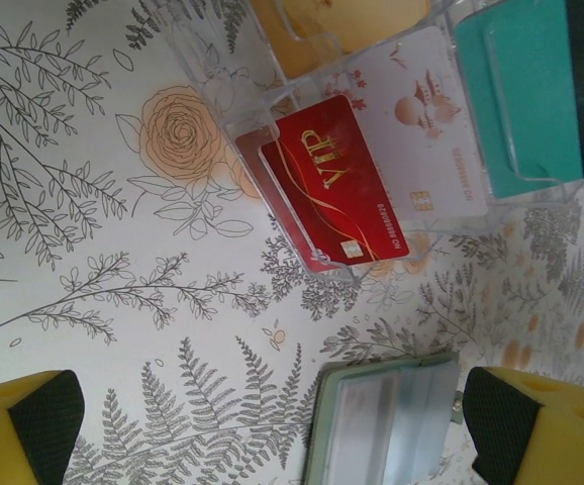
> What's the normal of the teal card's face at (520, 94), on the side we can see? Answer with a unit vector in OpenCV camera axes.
(-0.21, 0.61, -0.76)
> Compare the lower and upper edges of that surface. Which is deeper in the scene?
lower
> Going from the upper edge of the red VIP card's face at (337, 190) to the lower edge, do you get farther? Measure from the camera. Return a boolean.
true
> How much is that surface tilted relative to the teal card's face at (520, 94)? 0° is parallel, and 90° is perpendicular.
4 deg
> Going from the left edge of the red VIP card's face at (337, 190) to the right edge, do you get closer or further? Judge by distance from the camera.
closer
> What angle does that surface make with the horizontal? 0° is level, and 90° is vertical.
60 deg
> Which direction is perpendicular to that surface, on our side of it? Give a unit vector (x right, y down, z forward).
(-0.25, 0.64, -0.72)
